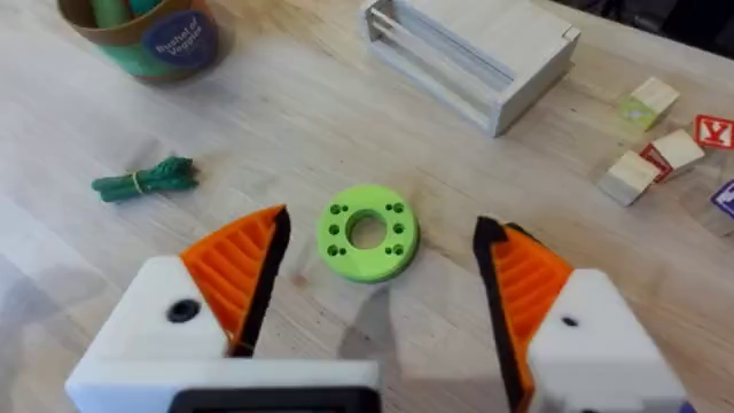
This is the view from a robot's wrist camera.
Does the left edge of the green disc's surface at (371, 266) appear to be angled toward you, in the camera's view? nope
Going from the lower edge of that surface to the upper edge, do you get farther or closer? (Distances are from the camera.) farther
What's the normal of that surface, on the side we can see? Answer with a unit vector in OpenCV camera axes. x=-0.16, y=-0.37, z=-0.91
